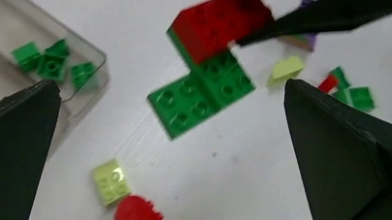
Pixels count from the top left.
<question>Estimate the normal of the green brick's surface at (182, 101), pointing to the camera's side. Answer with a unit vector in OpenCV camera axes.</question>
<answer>x=0.28, y=-0.23, z=-0.93</answer>
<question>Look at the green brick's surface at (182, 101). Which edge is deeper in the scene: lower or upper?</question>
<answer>Upper.</answer>
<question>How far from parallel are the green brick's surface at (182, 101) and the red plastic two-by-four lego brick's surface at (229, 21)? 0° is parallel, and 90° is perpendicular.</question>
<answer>5°.</answer>
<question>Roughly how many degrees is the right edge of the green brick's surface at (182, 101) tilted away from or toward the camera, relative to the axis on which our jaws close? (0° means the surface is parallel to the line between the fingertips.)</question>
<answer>15° away.</answer>
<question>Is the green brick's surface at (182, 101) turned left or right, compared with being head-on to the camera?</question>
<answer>Right.</answer>
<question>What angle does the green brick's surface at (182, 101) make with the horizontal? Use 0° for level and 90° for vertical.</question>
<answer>11°.</answer>
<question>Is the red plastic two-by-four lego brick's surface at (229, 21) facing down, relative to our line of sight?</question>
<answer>No.</answer>
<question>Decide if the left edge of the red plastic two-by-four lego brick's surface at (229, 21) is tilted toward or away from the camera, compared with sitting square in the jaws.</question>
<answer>Toward.</answer>
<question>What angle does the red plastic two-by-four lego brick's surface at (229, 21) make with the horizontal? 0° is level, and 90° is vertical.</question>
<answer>15°.</answer>
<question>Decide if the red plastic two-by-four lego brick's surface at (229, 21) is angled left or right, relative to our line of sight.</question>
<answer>Right.</answer>
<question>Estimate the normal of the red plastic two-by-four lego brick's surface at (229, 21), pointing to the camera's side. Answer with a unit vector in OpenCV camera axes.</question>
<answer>x=0.36, y=-0.24, z=-0.90</answer>
